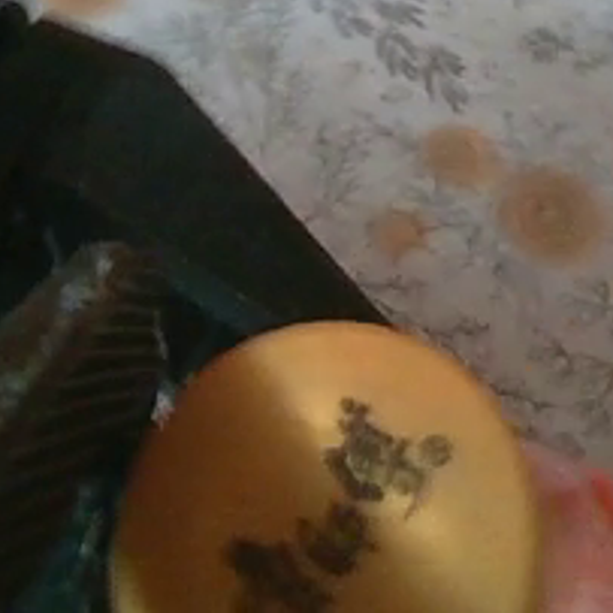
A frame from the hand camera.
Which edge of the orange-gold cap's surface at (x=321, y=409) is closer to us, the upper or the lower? Lower.
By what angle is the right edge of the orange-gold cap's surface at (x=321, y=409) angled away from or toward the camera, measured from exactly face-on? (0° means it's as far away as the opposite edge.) 7 degrees toward.
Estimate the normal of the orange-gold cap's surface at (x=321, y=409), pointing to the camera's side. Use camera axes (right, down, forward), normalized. (-0.12, -0.32, -0.94)
